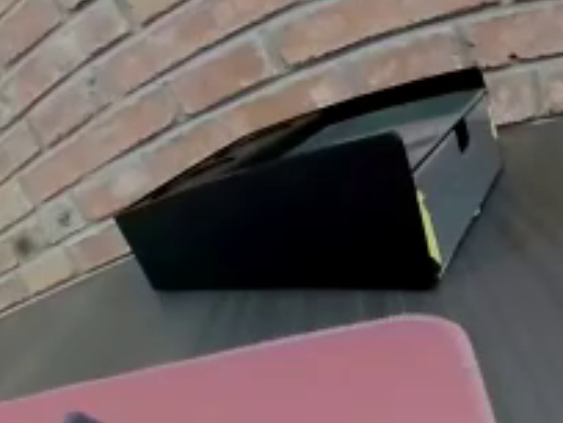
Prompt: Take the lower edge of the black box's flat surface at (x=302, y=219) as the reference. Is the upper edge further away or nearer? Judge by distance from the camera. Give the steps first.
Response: Normal (right, down, forward): [-0.52, 0.40, -0.75]
Result: nearer

